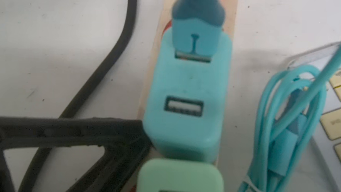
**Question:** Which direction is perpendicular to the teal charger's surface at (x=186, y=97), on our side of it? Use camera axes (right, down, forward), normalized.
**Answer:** [0.00, -0.28, -0.96]

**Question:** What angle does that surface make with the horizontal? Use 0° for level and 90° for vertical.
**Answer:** 8 degrees

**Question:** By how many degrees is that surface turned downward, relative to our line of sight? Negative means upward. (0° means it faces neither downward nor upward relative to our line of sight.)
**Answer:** -16

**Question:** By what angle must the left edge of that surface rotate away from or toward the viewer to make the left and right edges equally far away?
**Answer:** turn it away from the viewer by 4 degrees

